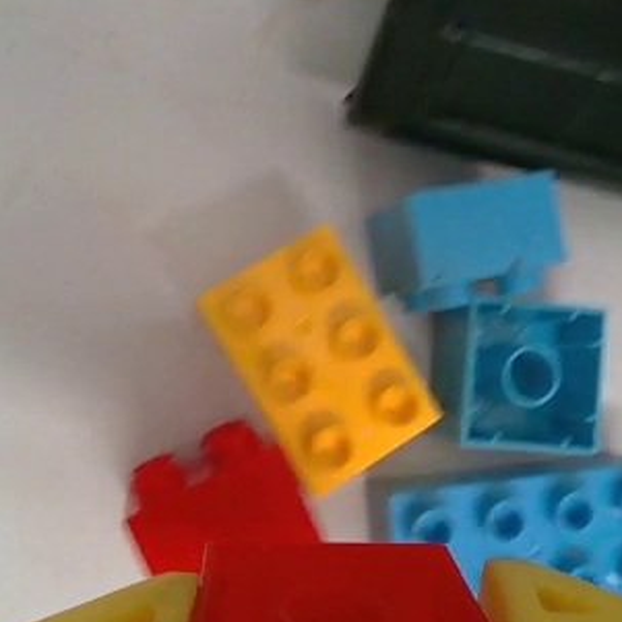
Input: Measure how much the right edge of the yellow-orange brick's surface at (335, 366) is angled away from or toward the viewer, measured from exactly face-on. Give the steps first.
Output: Normal (right, down, forward): x=0.19, y=-0.03, z=-0.98
Result: 13 degrees away.
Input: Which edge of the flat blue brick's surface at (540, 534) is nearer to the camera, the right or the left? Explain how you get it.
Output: Normal (right, down, forward): x=0.21, y=-0.08, z=-0.97
Result: Left.
